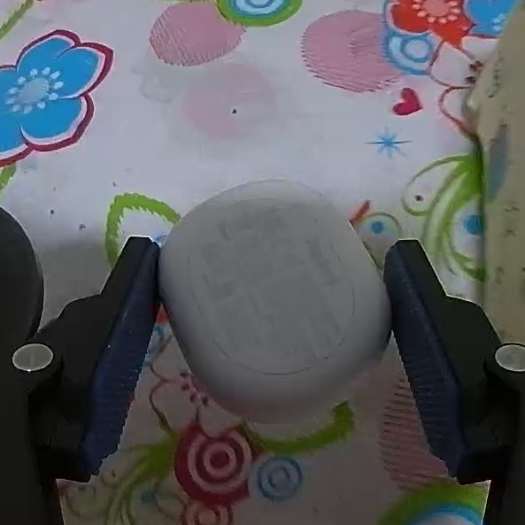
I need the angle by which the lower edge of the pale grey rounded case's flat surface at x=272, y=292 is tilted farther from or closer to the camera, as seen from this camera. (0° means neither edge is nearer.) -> 17 deg closer
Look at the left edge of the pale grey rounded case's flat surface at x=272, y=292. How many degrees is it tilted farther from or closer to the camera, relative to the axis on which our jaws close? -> 4 deg farther
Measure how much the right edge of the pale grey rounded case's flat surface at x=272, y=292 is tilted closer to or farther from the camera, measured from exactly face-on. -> 4 deg closer
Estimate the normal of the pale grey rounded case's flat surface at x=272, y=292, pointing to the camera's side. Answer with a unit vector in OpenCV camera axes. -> (-0.08, -0.34, -0.94)
